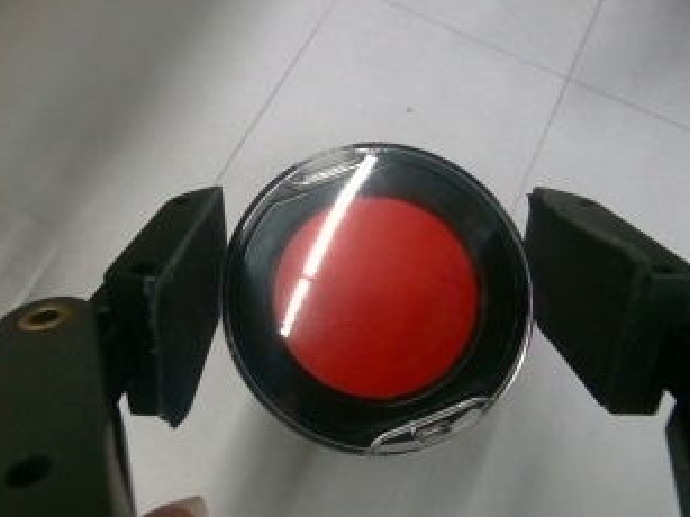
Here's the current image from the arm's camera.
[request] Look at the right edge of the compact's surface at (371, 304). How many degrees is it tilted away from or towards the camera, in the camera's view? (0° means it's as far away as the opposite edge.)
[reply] away from the camera by 4 deg
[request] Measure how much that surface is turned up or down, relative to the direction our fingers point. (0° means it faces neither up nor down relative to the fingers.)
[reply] up by 29 deg
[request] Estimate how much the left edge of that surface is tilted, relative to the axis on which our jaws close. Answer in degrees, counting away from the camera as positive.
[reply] -1
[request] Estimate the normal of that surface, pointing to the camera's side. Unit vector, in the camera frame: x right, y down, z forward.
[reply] x=0.02, y=-0.21, z=-0.98
